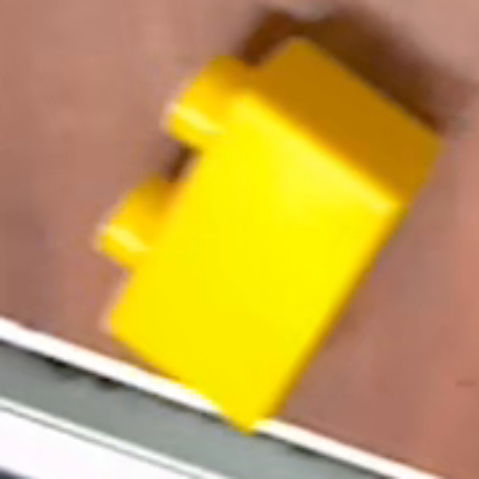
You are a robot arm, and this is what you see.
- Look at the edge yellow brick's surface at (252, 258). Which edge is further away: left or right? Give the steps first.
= Normal (right, down, forward): [-0.37, 0.40, -0.84]
Result: left
